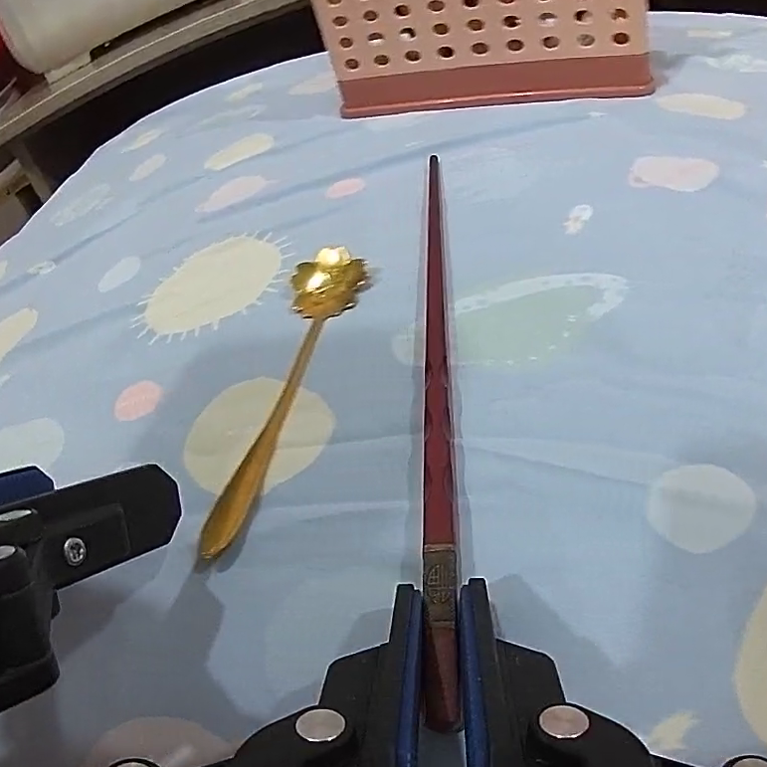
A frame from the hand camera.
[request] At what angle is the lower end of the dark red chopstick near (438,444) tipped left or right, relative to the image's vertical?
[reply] 1 degree right
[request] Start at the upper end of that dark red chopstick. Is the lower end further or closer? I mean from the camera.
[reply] Closer
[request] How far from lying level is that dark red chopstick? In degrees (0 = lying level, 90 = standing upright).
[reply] 2 degrees
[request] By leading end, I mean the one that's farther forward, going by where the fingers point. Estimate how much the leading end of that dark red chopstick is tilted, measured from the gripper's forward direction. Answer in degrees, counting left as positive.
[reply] 1
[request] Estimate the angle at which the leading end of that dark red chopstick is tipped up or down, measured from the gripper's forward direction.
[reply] 36 degrees up
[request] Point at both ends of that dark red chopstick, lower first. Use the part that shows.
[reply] (444,732) and (434,156)
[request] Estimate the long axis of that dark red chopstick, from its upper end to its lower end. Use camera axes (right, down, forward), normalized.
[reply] [-0.05, 0.69, -0.72]
